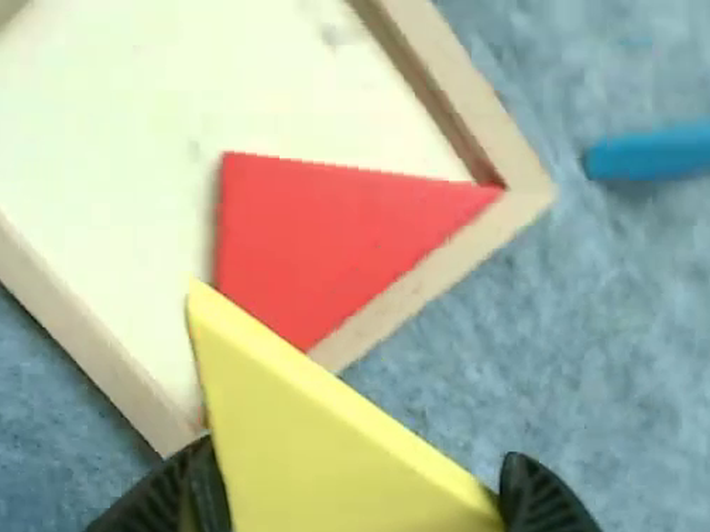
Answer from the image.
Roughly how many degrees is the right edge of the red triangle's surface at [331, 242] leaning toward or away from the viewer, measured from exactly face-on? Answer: 6° away from the viewer
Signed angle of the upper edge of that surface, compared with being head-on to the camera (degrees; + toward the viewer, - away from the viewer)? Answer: 4
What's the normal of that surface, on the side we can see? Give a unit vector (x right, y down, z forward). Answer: x=0.13, y=0.11, z=-0.98
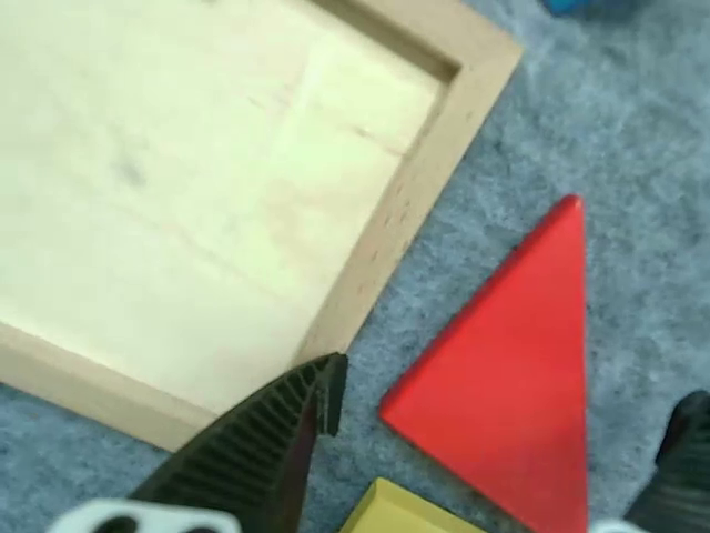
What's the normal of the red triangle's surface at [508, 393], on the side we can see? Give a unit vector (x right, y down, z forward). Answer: x=-0.03, y=0.31, z=-0.95
